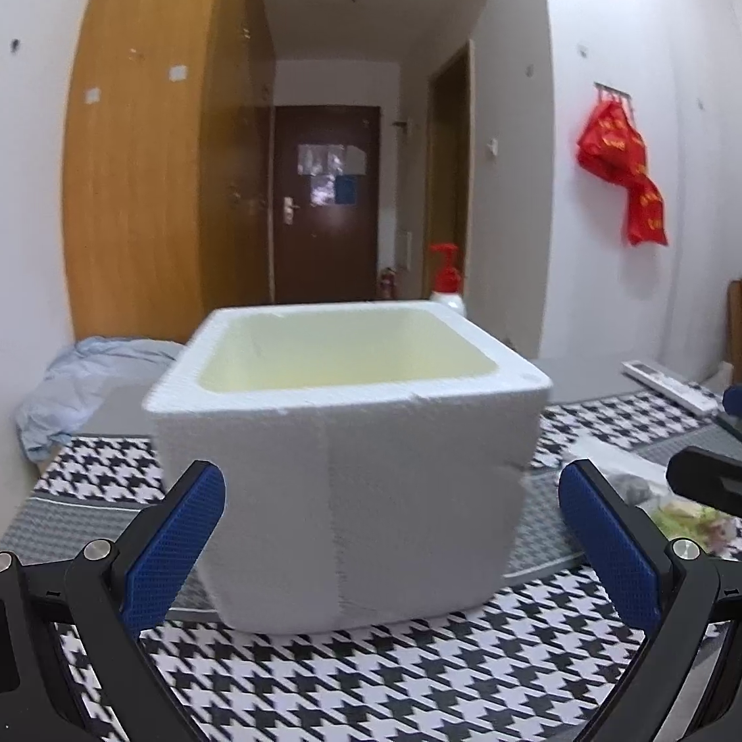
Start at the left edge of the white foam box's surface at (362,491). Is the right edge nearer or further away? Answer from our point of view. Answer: further away
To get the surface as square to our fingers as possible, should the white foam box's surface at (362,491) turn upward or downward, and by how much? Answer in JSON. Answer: {"turn": "up", "degrees": 3}
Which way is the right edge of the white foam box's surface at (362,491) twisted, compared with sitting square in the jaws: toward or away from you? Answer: away
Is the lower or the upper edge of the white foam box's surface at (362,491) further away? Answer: the lower edge
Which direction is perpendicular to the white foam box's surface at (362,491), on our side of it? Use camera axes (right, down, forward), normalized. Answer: [0.23, 0.37, -0.90]
